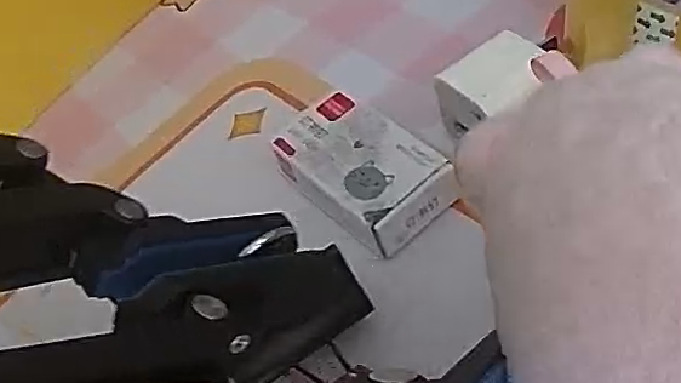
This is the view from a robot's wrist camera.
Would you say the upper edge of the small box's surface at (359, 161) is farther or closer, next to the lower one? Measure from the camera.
farther
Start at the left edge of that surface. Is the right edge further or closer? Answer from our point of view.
closer
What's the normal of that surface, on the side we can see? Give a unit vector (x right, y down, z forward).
(-0.33, -0.61, -0.72)
